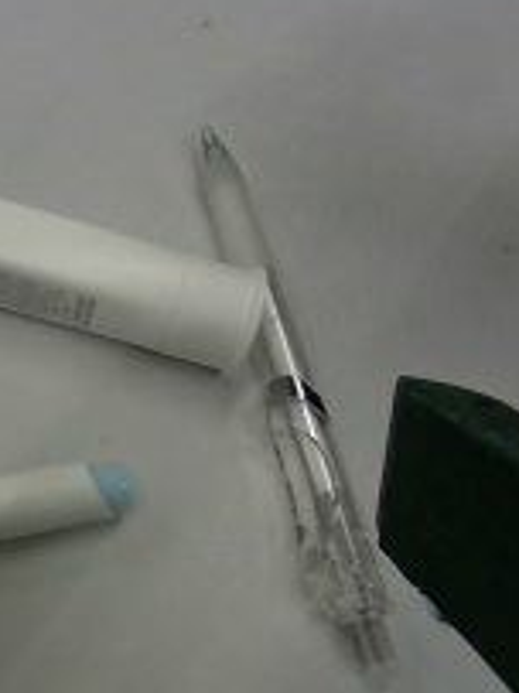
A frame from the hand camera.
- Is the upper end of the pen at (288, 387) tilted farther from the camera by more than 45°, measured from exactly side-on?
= Nope
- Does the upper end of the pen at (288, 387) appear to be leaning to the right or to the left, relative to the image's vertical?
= Left
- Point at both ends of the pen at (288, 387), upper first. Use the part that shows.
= (208, 127) and (372, 666)
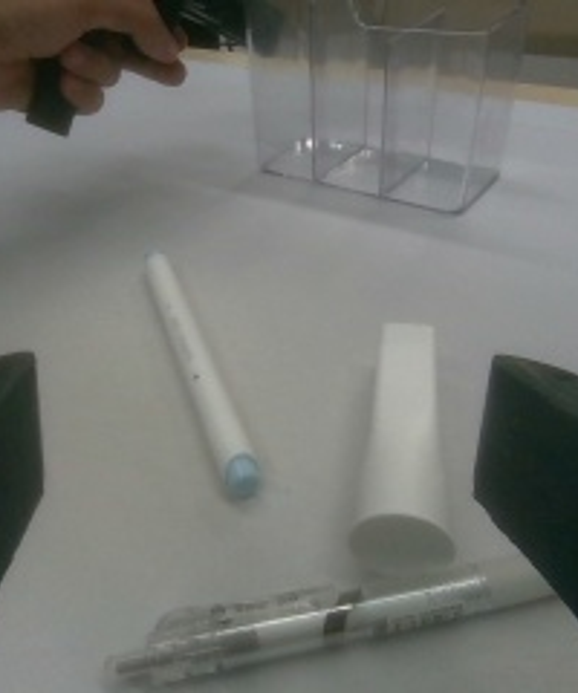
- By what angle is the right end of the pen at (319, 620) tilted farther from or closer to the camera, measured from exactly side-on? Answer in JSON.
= {"direction": "farther", "degrees": 3}
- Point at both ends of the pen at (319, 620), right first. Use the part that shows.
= (547, 578) and (103, 658)
